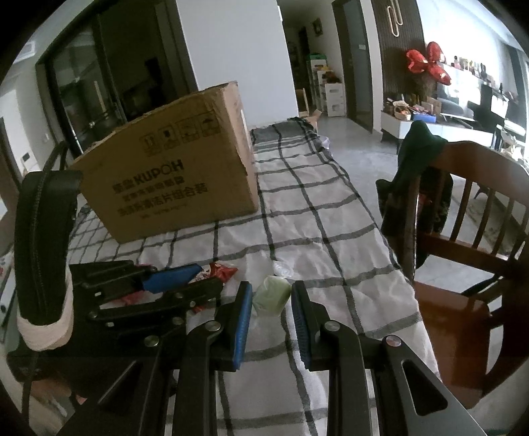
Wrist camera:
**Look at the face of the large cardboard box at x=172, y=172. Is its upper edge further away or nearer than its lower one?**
nearer

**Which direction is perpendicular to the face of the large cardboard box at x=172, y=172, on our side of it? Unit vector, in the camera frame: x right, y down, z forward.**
(0.07, 0.67, -0.74)

